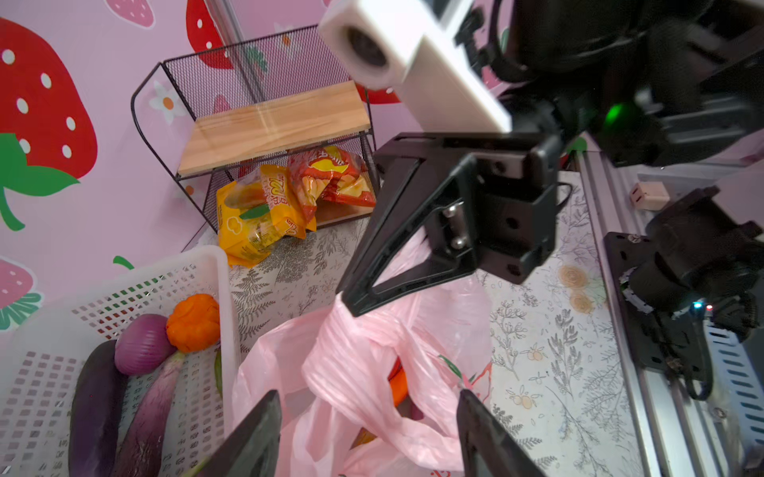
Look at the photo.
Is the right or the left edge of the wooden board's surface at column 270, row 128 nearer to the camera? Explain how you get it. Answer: Normal (right, down, forward): x=-0.09, y=-0.63, z=-0.78
Result: The right edge.
